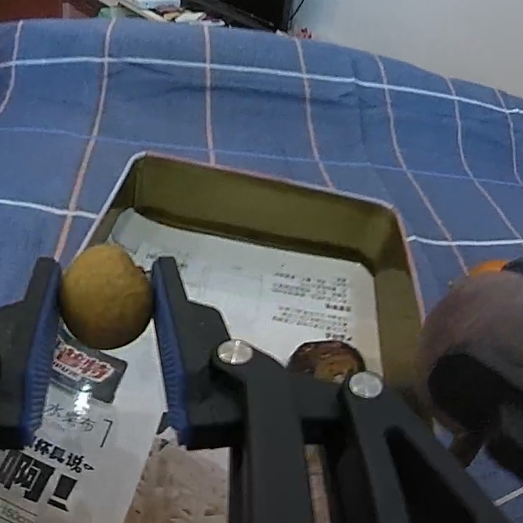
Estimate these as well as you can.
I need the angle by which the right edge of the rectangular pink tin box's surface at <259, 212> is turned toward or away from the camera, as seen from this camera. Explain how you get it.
Normal (right, down, forward): x=-0.08, y=0.71, z=-0.70
Result: 6° toward.
